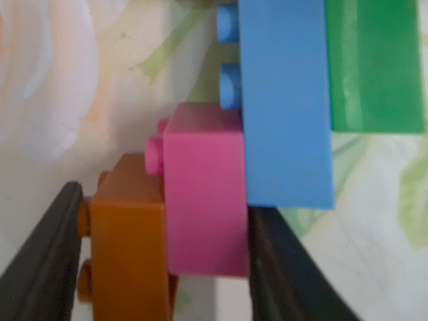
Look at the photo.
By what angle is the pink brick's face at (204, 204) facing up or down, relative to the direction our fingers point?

up by 28 deg

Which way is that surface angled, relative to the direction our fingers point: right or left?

left

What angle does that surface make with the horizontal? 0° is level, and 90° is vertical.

1 deg

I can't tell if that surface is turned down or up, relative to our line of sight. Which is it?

down

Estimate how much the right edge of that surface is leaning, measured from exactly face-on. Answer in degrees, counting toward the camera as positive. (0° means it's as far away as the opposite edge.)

6

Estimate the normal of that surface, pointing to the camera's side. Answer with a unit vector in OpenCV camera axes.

(-0.06, 0.36, -0.93)

